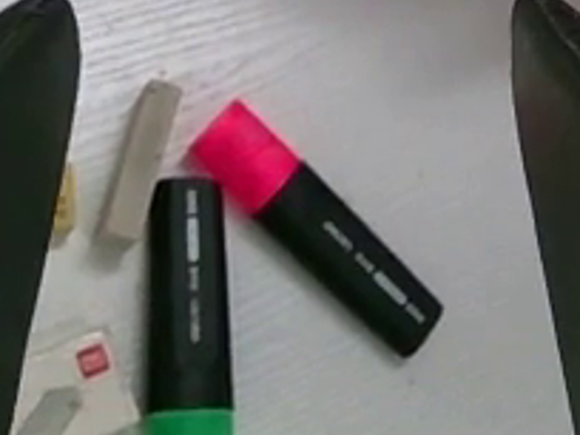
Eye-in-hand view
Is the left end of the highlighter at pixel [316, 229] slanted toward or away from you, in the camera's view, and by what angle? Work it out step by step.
Ends: left [210, 124]; right [426, 340]
Axis, right to left (right, down, forward): [-0.71, -0.69, -0.15]
Result: 10 degrees toward.
